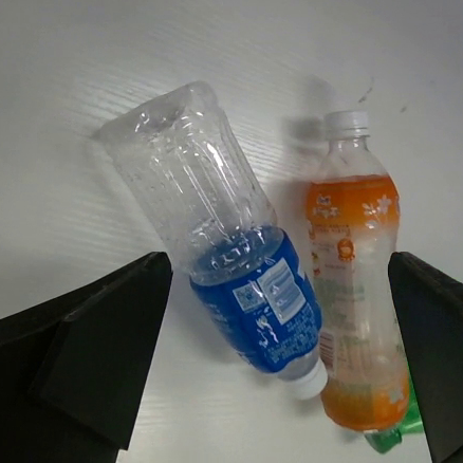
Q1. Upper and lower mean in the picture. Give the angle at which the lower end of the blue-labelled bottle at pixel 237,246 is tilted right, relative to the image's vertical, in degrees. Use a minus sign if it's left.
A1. 25

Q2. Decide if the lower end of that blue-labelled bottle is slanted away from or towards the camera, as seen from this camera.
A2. Away from the camera

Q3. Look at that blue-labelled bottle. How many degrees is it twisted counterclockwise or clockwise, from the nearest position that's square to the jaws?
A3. 26 deg counterclockwise

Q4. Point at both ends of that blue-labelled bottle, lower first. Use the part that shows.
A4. 309,398 and 165,93

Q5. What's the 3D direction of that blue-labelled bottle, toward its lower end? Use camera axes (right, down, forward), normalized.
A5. [0.41, 0.88, 0.23]

